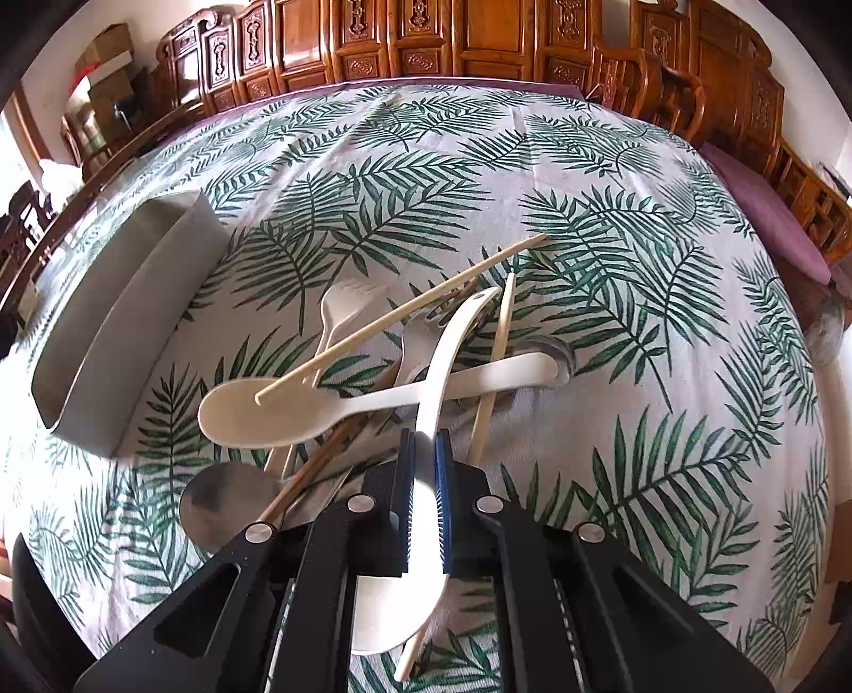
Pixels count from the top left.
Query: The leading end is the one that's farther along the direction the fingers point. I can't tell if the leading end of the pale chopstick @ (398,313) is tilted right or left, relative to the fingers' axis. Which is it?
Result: Right.
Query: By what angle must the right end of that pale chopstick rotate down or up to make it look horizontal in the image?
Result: Turn it 30° down.
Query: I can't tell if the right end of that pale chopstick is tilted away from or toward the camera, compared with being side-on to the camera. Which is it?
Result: Away from the camera.
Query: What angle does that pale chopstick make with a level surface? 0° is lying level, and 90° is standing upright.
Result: 8°.
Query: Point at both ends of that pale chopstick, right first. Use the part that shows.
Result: (546,233) and (256,401)
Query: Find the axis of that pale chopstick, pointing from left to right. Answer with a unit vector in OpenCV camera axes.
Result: x=0.77, y=-0.50, z=0.40
